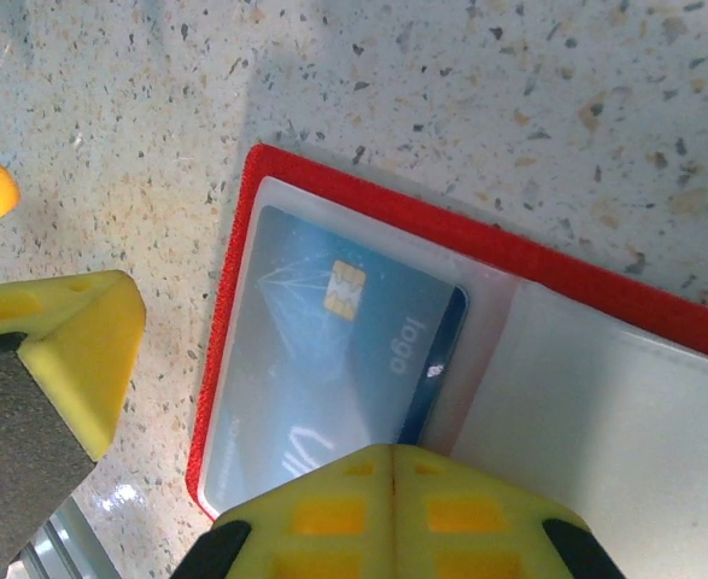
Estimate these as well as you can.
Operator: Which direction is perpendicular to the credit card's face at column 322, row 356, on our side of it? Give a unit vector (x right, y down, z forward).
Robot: [-0.60, 0.07, -0.80]
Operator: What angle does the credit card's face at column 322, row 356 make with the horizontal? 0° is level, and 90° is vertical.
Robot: 1 deg
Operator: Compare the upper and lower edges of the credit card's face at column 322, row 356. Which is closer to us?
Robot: the upper edge
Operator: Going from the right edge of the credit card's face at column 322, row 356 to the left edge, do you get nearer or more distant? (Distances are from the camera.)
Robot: more distant
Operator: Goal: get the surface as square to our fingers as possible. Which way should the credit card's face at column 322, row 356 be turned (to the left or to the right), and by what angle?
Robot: turn it 34 deg to the right
